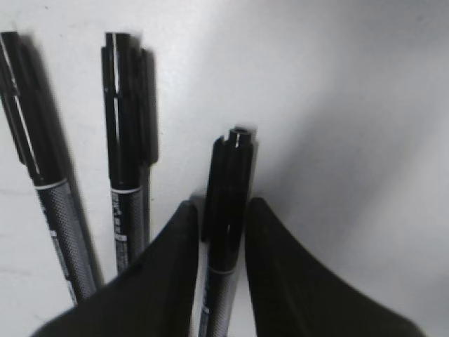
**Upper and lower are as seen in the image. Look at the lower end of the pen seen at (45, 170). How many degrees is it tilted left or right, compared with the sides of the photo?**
18 degrees right

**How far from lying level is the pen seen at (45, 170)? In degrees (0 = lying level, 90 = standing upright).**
0 degrees

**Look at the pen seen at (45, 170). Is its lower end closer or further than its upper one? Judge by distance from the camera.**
further

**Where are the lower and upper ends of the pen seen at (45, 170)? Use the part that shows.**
(87, 298) and (1, 32)

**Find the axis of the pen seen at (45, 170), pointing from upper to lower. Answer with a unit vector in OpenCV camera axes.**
[0.13, 0.92, 0.36]

